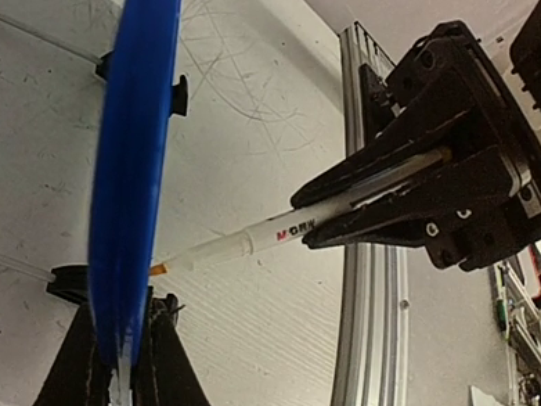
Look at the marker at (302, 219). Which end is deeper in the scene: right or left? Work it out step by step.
Ends: left (150, 275); right (448, 149)
Axis, right to left (right, down, forward): (-0.90, 0.34, -0.29)
Result: Right
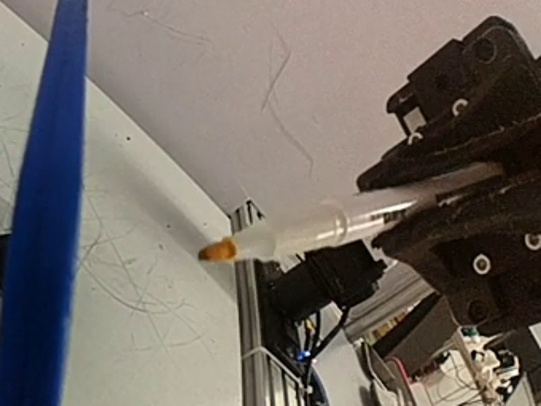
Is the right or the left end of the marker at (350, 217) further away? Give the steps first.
Ends: right (500, 167); left (200, 262)
Axis, left to right (right, down, forward): (0.77, -0.19, 0.61)
Result: Right
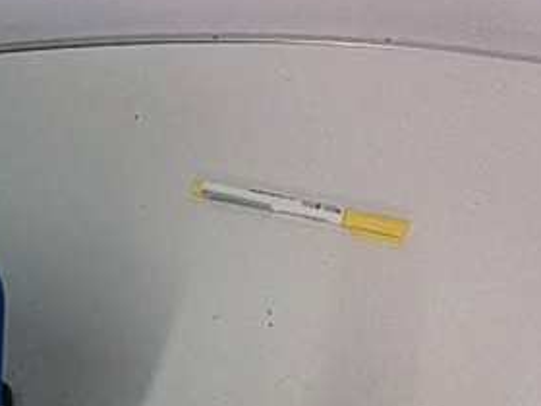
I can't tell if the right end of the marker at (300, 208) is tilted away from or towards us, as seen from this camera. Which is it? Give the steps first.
Ends: right (408, 234); left (192, 186)
Axis, left to right (right, down, forward): (0.96, 0.18, -0.23)
Result: Towards
